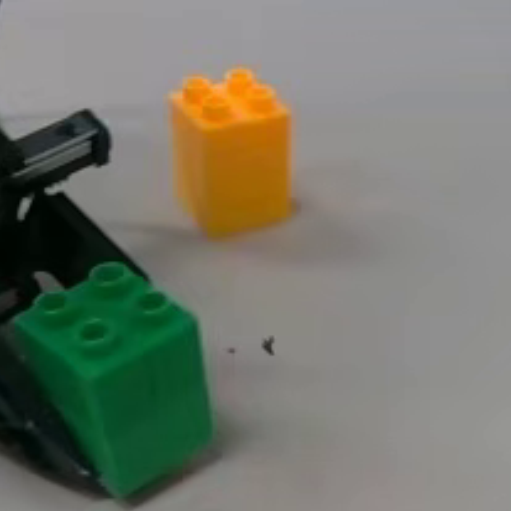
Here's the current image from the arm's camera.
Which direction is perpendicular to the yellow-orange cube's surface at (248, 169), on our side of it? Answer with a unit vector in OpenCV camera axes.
(0.43, 0.39, -0.82)
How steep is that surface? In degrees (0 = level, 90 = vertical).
88 degrees
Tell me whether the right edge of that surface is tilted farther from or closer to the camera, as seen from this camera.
Farther from the camera
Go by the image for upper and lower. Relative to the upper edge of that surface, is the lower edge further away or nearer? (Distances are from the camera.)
Further away
